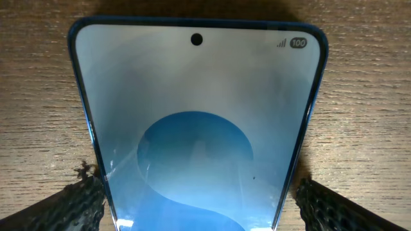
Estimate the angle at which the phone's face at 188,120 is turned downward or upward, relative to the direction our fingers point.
1 deg down.
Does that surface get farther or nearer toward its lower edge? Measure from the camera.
Farther.
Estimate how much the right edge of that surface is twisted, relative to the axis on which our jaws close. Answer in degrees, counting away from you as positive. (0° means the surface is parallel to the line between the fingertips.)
1
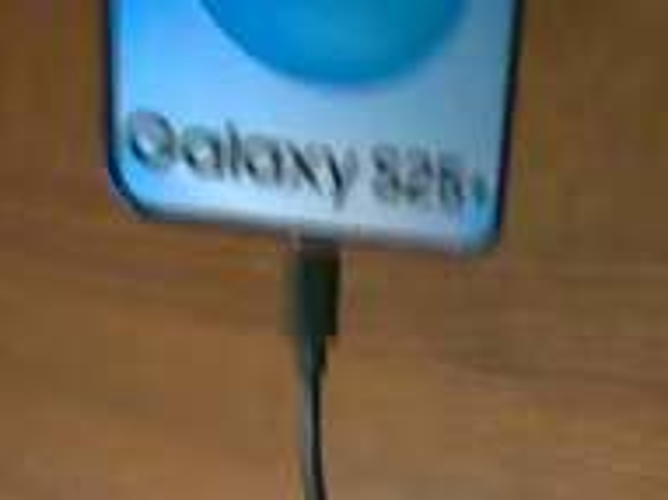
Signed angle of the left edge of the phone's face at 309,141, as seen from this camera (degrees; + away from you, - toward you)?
-10
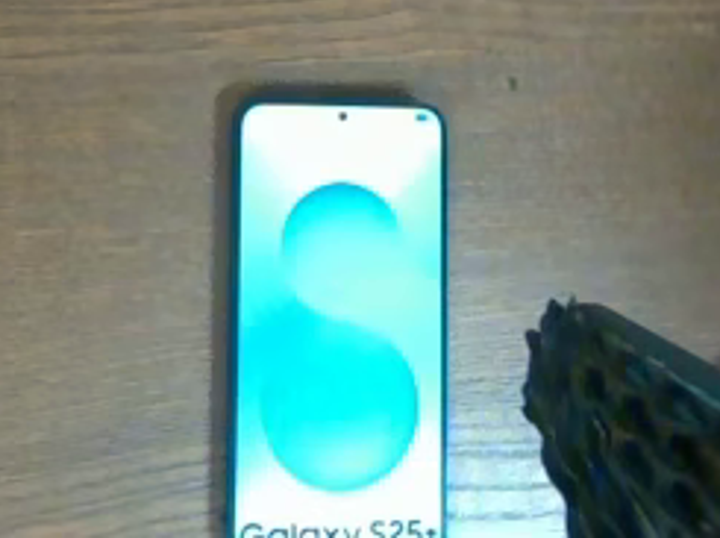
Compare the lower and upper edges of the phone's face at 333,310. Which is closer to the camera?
Upper.
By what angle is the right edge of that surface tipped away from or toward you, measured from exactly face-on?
20 deg away.
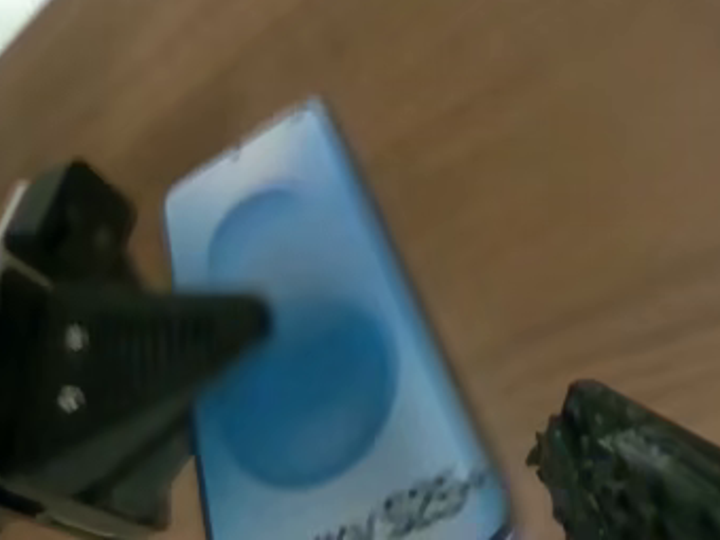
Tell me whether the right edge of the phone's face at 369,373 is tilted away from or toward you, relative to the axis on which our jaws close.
Toward.
